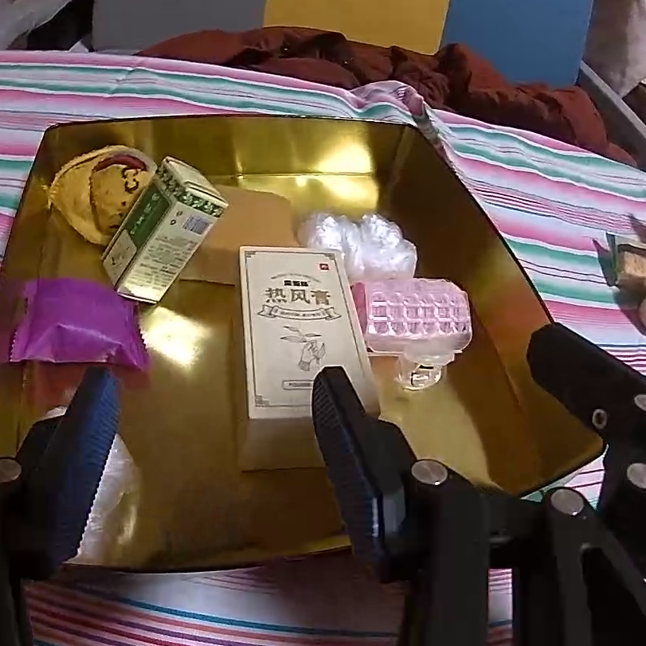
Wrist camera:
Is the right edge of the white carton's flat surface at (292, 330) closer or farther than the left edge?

farther

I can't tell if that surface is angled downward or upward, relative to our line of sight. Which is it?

up

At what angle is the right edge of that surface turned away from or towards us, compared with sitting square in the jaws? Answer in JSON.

{"direction": "away", "degrees": 3}

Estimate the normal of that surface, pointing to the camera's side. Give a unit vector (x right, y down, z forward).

(0.21, -0.64, -0.74)

